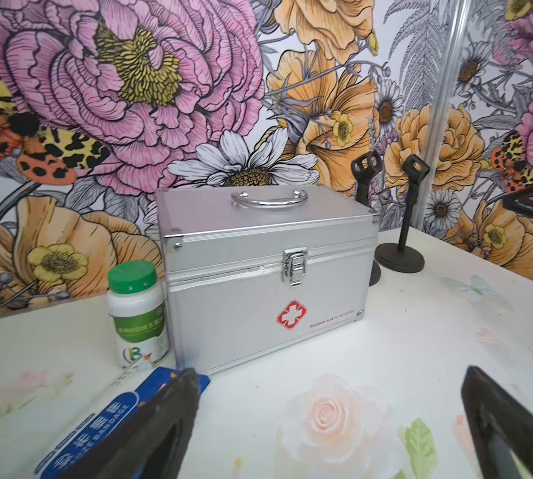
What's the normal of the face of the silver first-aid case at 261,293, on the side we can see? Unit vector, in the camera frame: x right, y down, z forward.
(0.36, 0.37, -0.86)

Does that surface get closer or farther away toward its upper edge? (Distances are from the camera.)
Closer

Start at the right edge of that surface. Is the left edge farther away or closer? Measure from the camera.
Closer

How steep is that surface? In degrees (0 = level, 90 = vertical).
89°

